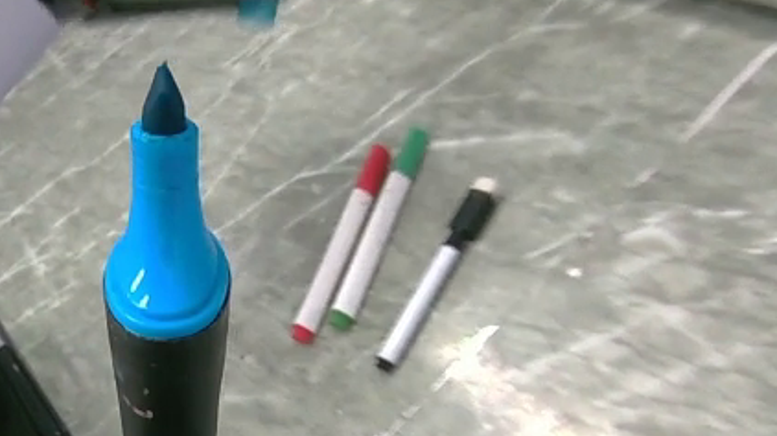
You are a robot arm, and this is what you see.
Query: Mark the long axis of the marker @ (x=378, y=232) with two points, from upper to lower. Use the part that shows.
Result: (x=422, y=129) and (x=336, y=327)
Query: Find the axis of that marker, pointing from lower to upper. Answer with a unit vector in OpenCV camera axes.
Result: (0.35, -0.84, 0.42)
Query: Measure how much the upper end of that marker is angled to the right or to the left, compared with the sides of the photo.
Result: to the right by 23°
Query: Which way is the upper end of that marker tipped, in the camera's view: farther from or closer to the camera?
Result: farther from the camera
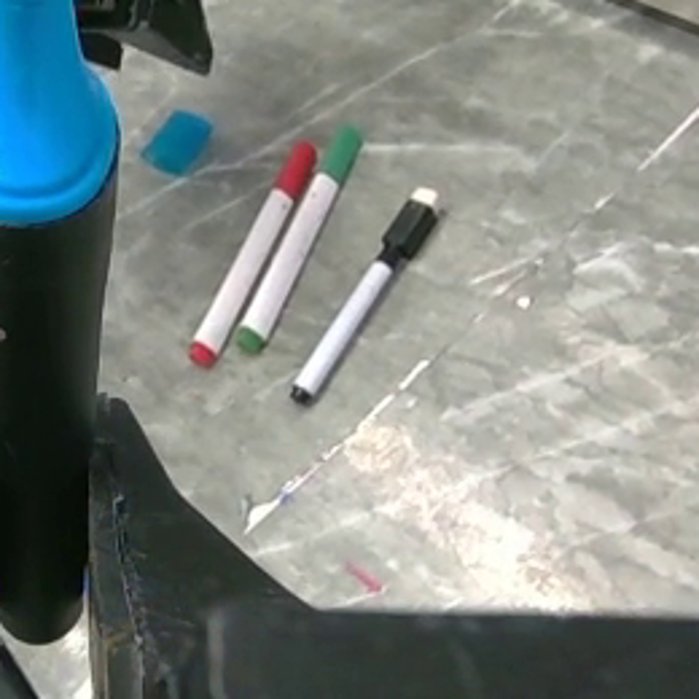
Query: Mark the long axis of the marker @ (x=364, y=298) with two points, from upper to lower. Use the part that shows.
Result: (x=435, y=193) and (x=295, y=400)
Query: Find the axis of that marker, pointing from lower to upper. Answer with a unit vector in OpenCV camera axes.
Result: (0.53, -0.80, 0.27)
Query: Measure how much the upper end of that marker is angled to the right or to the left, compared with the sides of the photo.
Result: to the right by 34°
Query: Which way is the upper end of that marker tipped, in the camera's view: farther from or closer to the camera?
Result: farther from the camera
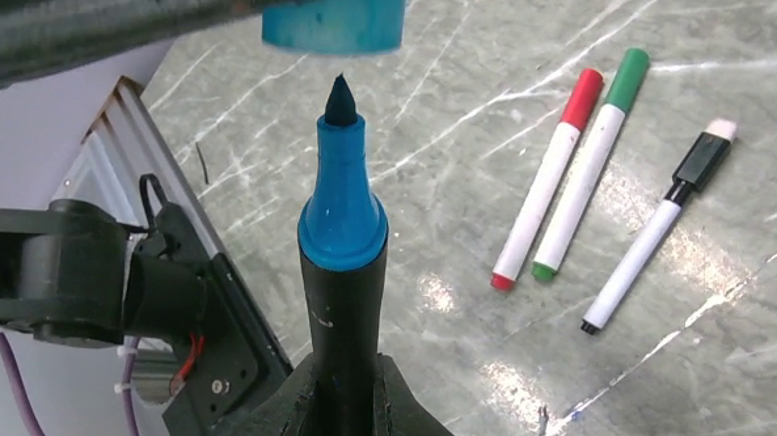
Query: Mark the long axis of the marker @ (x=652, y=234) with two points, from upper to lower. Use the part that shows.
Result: (x=729, y=121) and (x=586, y=331)
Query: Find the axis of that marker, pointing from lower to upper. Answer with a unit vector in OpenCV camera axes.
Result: (0.49, -0.87, -0.06)
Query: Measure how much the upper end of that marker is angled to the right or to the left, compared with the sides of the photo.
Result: to the right by 34°
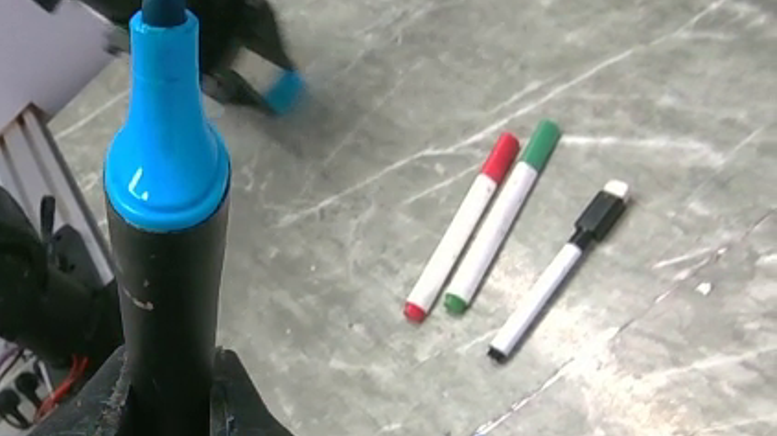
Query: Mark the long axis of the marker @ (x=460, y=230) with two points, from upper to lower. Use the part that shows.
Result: (x=513, y=135) and (x=410, y=320)
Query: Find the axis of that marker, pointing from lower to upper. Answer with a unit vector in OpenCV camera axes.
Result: (0.46, -0.83, 0.31)
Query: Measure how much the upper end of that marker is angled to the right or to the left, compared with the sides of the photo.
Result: to the right by 29°
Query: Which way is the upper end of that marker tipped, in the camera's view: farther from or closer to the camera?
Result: farther from the camera
